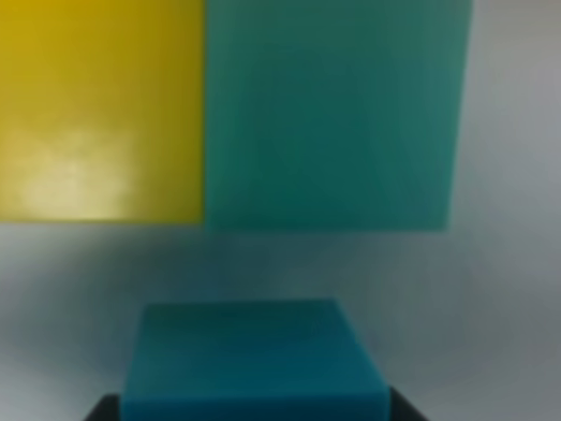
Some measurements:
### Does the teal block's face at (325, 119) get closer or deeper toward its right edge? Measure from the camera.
deeper

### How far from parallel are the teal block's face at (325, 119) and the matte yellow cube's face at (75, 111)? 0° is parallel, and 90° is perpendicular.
1 degree

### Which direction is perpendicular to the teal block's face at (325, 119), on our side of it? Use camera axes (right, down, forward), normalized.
x=0.15, y=0.16, z=-0.98

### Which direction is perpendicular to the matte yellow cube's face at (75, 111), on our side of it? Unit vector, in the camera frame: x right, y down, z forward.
x=0.15, y=0.14, z=-0.98

